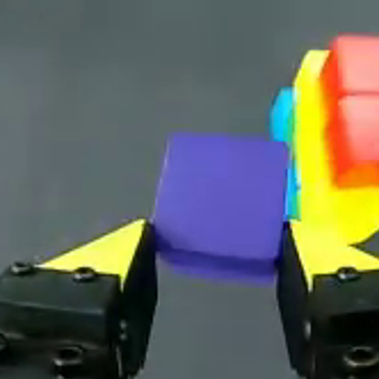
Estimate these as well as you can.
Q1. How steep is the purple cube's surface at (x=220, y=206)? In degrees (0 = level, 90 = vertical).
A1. 7°

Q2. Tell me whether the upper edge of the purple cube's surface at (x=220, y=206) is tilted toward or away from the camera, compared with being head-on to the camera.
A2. away

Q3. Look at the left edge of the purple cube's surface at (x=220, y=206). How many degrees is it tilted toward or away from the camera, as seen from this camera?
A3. 1° away

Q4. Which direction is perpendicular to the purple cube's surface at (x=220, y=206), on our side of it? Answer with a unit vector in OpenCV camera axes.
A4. (-0.08, -0.34, -0.94)

